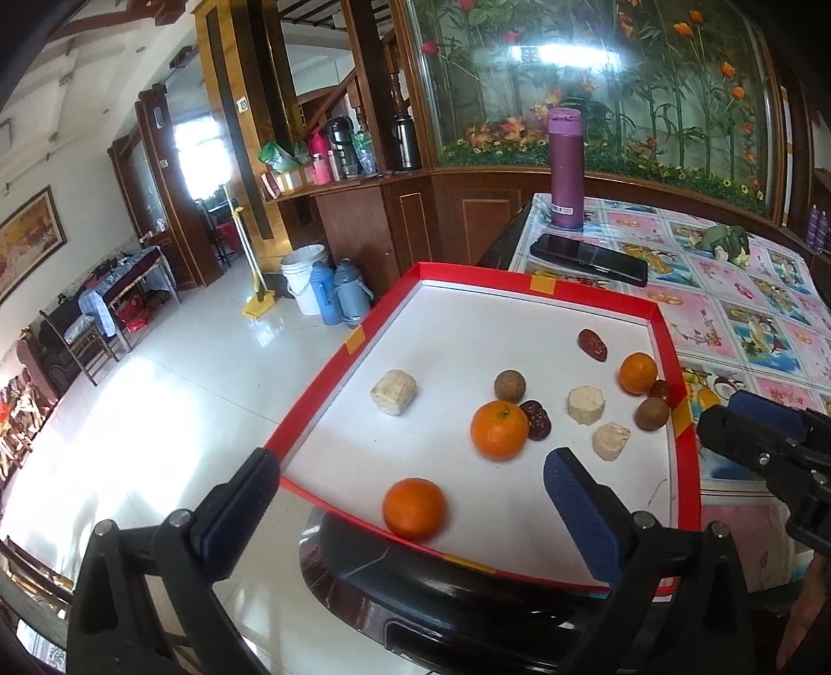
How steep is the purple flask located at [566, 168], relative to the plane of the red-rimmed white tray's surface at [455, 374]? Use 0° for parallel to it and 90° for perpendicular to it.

86°

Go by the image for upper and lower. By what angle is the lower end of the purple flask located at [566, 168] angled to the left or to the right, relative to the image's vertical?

right by 2°

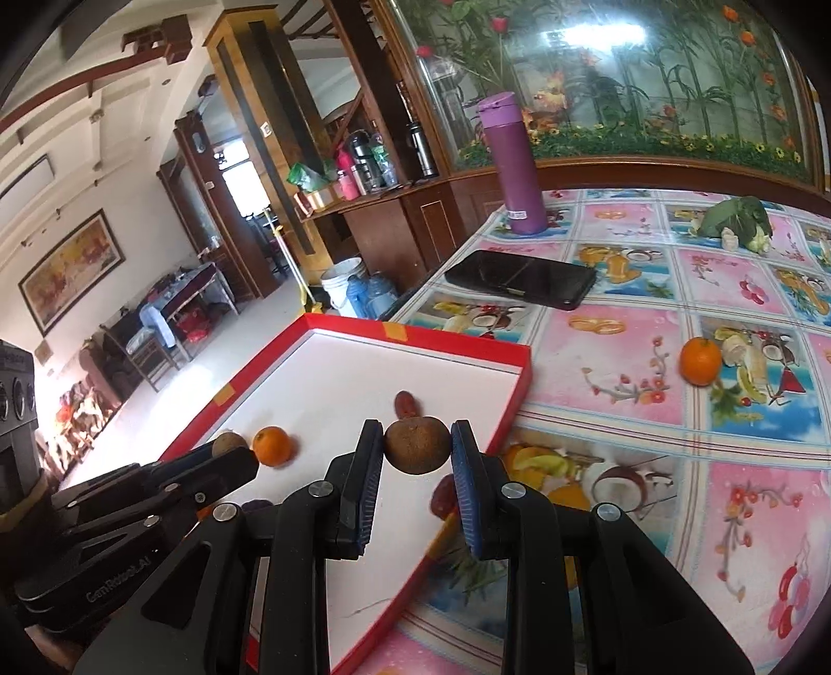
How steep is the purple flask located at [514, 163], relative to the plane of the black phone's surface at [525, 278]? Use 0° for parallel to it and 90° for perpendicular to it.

87°

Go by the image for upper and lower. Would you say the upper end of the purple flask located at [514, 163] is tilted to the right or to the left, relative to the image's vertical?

left

